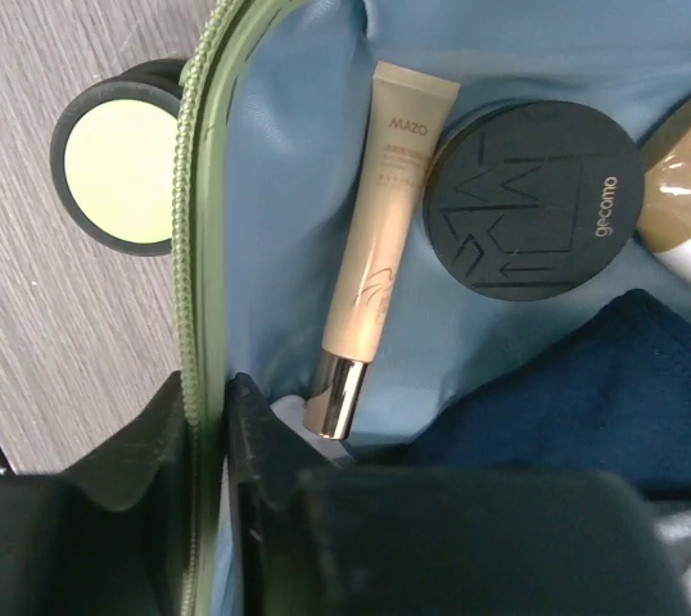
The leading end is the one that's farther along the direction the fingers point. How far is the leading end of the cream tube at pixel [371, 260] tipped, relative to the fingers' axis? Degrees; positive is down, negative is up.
-49
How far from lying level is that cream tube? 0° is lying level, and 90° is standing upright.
15 degrees
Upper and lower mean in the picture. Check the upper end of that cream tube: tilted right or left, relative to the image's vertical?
right
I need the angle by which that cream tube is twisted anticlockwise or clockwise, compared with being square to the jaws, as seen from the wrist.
16 degrees clockwise
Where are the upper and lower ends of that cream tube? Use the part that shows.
[420, 67] and [327, 437]
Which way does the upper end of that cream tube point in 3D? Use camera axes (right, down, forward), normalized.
x=0.23, y=-0.97, z=-0.09
